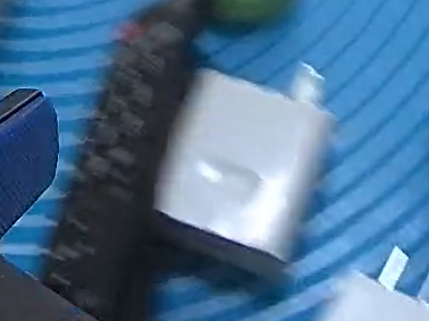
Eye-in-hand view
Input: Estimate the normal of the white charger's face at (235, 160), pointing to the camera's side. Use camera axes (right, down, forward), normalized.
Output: x=-0.06, y=-0.41, z=-0.91
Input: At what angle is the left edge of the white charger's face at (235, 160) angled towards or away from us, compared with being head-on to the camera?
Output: Away by 3°.
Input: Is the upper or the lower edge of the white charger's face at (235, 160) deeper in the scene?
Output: Upper.
